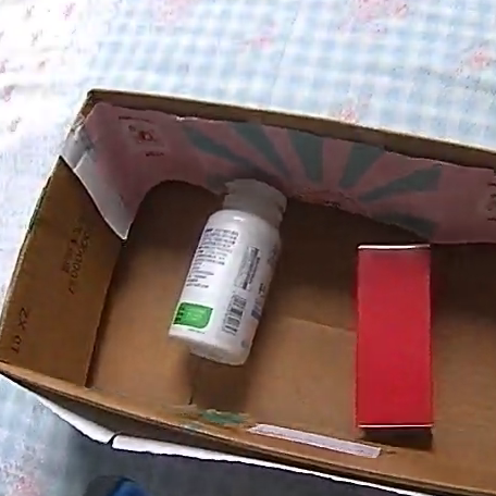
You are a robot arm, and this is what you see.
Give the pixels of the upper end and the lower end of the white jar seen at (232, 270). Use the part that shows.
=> (260, 182) and (206, 358)
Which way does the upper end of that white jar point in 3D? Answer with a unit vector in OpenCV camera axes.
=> x=0.28, y=-0.90, z=0.33
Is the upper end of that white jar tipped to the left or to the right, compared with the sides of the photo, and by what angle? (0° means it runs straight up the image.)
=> To the right by 17 degrees.
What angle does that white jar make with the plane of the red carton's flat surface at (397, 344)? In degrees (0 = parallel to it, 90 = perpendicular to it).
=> 2 degrees.
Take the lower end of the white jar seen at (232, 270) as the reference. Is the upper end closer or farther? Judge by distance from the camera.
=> Farther.
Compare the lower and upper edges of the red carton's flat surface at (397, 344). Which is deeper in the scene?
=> The upper edge.
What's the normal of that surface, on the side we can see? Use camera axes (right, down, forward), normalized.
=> x=-0.26, y=-0.38, z=-0.89
